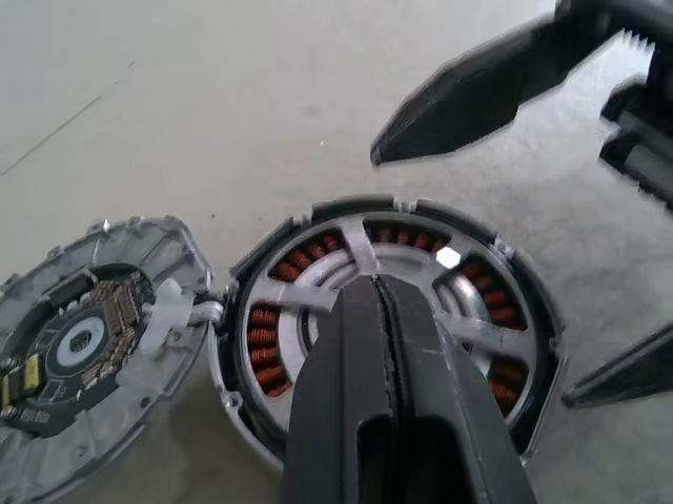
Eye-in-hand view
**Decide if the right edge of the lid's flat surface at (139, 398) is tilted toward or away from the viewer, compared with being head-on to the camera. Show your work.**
Normal (right, down, forward): [-0.35, -0.62, -0.70]
Result: toward

